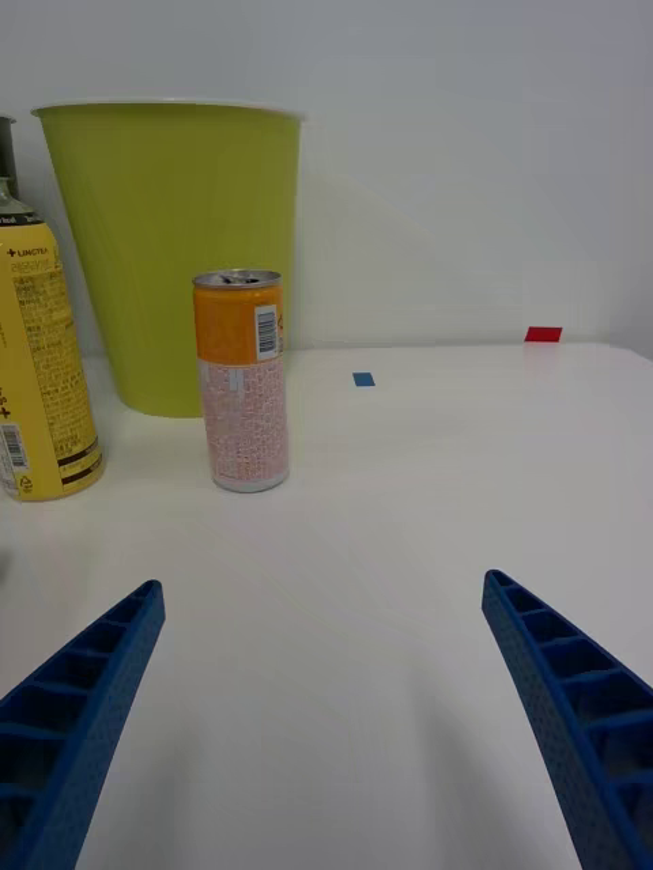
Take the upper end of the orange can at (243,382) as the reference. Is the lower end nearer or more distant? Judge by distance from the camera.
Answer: more distant
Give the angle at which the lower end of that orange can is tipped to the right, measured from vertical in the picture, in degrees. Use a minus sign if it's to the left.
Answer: 4
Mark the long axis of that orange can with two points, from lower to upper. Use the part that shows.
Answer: (251,490) and (235,270)
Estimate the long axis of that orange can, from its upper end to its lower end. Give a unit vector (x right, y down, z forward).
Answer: (0.00, 0.89, 0.46)
